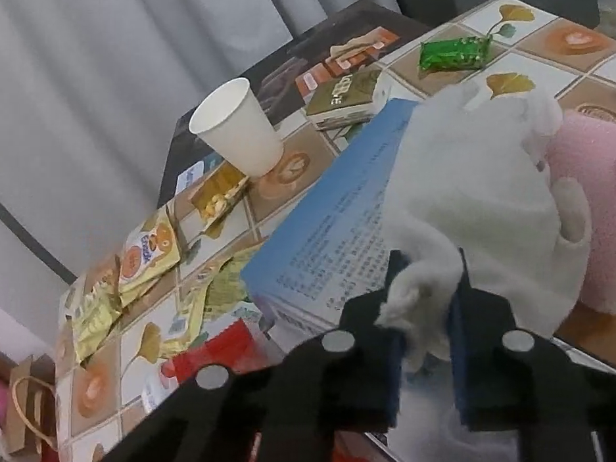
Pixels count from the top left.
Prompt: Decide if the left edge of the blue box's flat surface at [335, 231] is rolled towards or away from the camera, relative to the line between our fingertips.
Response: away

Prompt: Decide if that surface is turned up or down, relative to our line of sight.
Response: up

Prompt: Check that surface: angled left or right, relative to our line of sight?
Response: left

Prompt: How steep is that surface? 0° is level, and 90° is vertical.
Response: 12°

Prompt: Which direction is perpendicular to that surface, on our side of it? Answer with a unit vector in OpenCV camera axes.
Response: x=-0.35, y=-0.64, z=-0.68

